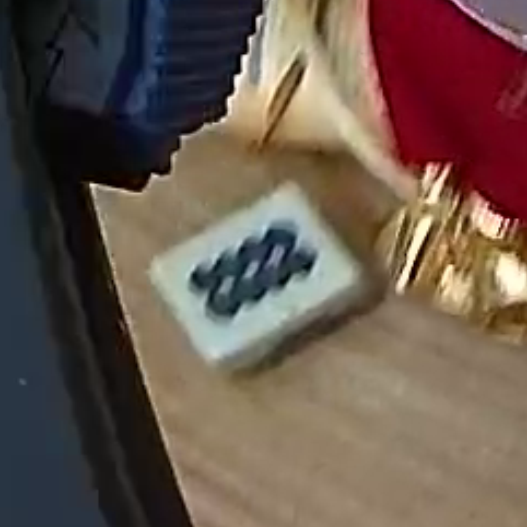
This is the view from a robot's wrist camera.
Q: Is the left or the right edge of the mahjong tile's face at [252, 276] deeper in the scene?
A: the left edge
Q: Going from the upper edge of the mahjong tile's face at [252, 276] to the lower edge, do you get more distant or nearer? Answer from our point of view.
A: nearer
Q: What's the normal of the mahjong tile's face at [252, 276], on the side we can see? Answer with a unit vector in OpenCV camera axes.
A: [-0.31, -0.32, -0.90]
